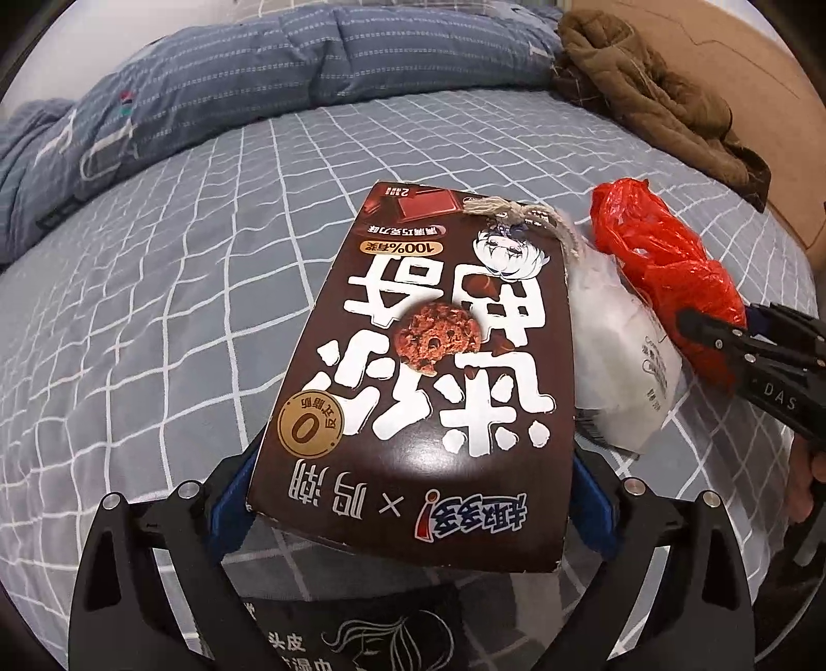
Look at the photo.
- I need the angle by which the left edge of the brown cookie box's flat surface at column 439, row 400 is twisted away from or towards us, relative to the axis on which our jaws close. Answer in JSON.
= {"direction": "away", "degrees": 1}
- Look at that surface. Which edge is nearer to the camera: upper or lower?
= the lower edge
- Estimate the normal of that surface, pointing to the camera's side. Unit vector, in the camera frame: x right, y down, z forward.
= [0.00, -0.53, -0.85]
